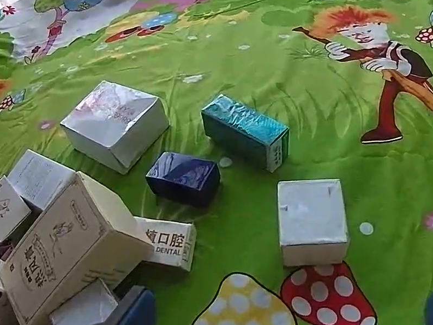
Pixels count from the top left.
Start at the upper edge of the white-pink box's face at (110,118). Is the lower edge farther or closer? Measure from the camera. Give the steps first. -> Normal (right, down, forward): x=-0.20, y=-0.62, z=-0.76
Result: Closer
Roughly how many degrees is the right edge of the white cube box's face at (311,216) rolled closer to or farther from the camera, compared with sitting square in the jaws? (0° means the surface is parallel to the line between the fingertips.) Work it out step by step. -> Normal (right, down, forward): x=-0.19, y=-0.60, z=-0.78
Line between the fingertips: x=0.98, y=-0.01, z=-0.22
Result: 0°
